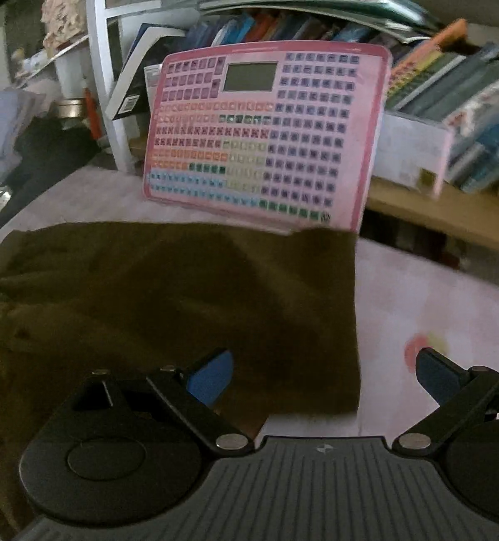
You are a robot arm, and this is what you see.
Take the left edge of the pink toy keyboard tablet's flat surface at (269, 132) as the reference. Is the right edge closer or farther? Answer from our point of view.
Closer
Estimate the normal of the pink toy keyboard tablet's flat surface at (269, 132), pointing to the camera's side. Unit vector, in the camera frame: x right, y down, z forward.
[-0.50, 0.26, -0.83]
